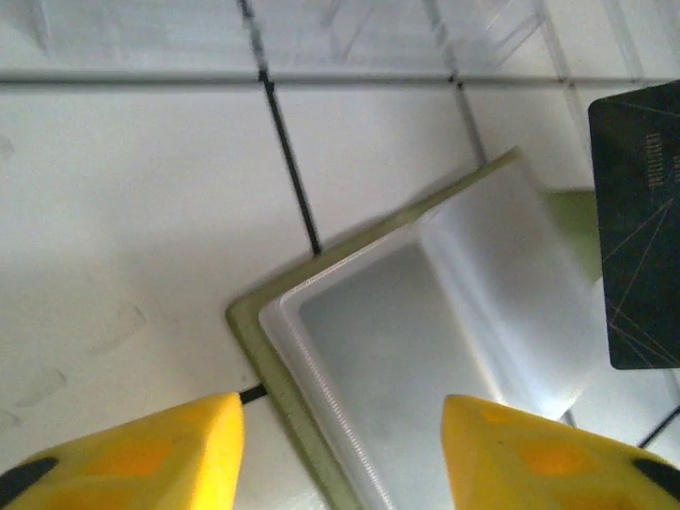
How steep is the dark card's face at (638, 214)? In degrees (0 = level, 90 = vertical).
64°

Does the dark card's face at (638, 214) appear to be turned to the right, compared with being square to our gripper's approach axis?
nope

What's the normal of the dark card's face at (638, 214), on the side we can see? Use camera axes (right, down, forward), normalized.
(-0.48, 0.21, -0.85)

